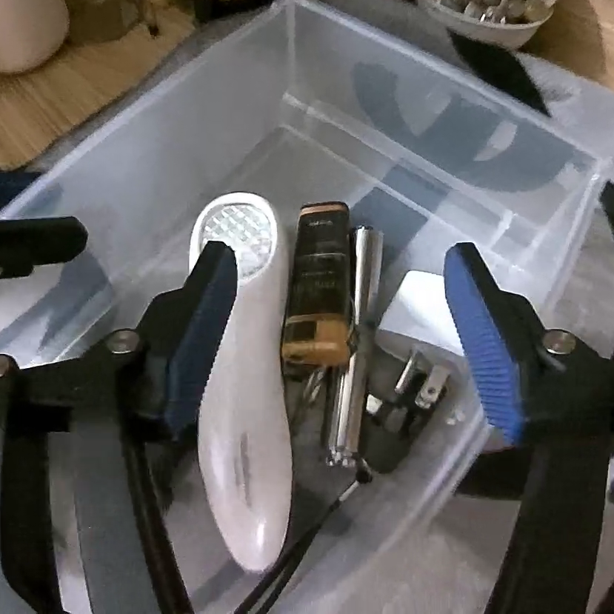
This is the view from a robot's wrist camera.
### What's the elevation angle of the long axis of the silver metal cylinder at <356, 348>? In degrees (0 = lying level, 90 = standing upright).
0 deg

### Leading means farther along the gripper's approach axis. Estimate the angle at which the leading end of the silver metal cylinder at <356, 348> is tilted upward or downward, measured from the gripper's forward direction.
up by 34 deg

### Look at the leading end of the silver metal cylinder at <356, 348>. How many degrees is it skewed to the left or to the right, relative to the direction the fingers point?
right by 11 deg

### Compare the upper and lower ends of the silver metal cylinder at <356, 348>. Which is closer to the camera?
lower

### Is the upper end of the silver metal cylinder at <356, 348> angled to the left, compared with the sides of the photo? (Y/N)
N

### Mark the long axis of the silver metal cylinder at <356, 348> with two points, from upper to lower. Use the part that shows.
<375, 228> and <336, 466>

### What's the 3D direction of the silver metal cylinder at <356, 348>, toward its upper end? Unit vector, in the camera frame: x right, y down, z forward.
[0.20, -0.92, 0.33]

